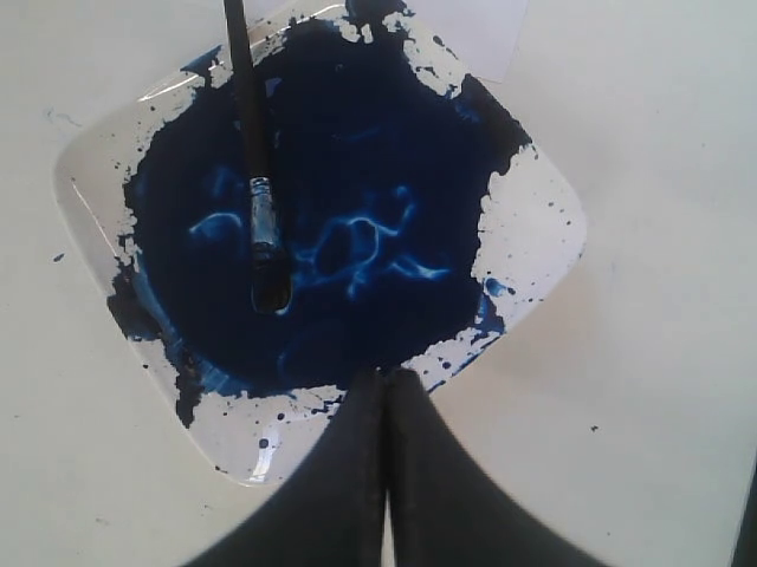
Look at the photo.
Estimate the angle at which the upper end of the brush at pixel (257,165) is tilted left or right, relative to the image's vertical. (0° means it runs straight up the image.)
8 degrees left
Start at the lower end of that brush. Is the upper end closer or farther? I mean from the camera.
Farther
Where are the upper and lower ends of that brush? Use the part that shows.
(234,0) and (277,313)
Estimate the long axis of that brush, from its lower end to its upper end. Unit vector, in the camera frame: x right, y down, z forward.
[-0.18, -0.96, 0.23]
